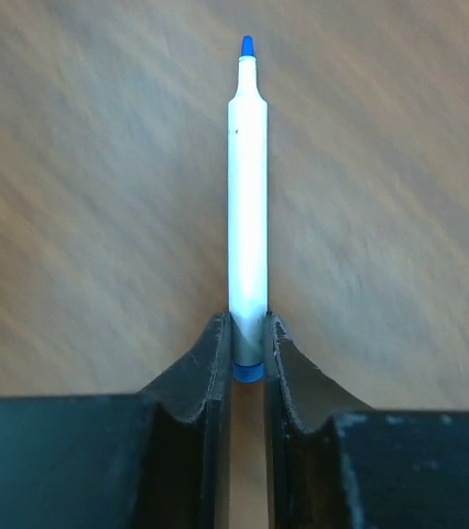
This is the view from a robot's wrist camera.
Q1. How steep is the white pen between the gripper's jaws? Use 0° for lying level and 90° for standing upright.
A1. 3 degrees

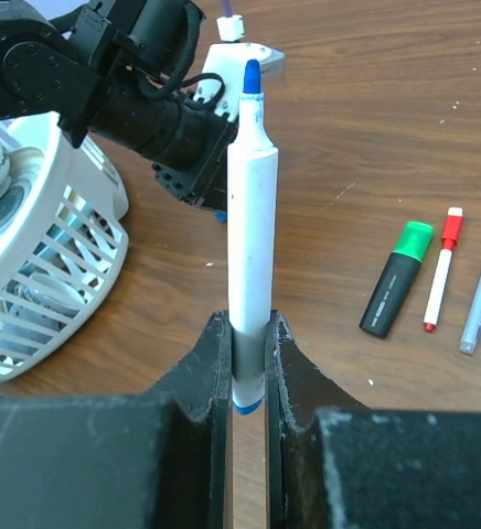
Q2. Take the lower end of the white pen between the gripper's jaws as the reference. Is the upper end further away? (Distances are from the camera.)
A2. No

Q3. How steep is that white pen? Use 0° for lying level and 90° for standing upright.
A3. 48 degrees

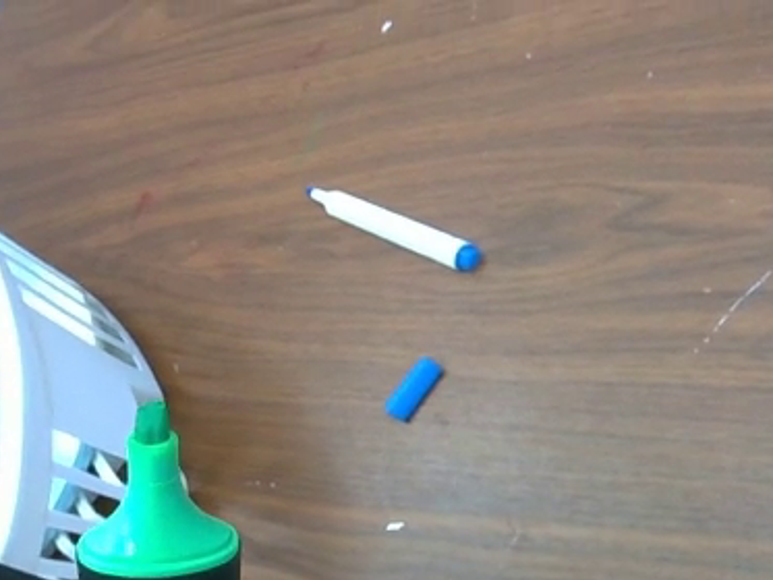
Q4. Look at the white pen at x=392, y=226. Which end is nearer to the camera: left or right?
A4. Right

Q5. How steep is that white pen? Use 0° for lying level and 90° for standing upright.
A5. 1 degree

